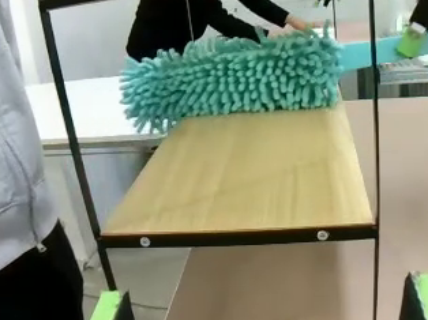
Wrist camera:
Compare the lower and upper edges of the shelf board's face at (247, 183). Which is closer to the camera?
lower
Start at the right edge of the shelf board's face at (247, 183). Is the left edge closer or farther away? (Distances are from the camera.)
farther away
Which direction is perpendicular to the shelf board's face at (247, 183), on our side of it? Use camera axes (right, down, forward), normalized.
(-0.15, -0.91, -0.39)
